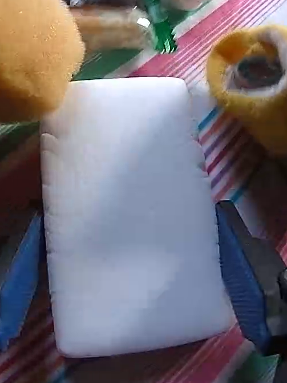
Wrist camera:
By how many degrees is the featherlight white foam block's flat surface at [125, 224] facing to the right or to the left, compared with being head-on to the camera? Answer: to the right by 5°
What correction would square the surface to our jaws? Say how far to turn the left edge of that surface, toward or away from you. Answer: turn it away from me by 5°
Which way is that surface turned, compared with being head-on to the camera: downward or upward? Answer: upward
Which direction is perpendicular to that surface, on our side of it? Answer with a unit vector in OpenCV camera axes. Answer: [0.14, -0.28, -0.95]
